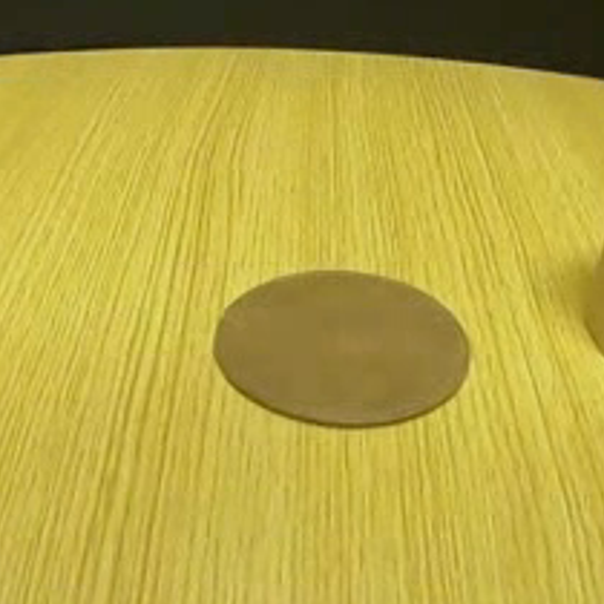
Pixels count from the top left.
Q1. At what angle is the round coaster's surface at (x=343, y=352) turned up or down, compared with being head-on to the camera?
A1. 51° up

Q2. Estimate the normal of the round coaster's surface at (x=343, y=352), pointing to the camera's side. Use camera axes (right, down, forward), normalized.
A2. (0.06, -0.81, -0.58)

